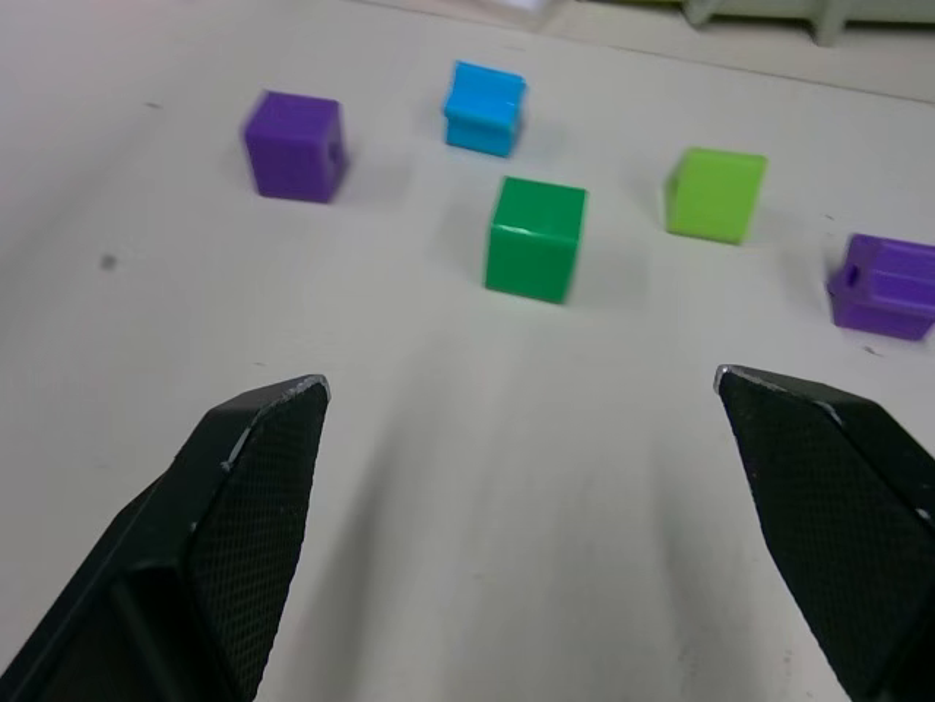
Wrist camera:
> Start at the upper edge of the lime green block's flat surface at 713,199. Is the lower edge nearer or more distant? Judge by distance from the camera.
More distant
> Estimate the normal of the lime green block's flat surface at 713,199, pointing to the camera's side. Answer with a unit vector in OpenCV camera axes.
(-0.11, 0.62, -0.78)
